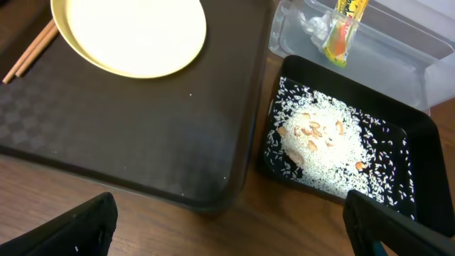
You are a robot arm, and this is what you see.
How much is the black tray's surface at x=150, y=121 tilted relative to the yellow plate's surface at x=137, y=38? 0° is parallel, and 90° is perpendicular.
1 degree

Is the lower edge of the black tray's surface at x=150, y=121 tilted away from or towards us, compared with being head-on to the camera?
towards

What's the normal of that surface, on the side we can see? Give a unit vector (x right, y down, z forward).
[0.27, -0.39, -0.88]

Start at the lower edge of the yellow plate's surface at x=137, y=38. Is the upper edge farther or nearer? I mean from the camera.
farther

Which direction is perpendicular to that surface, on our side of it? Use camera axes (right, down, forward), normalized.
[0.26, -0.38, -0.89]

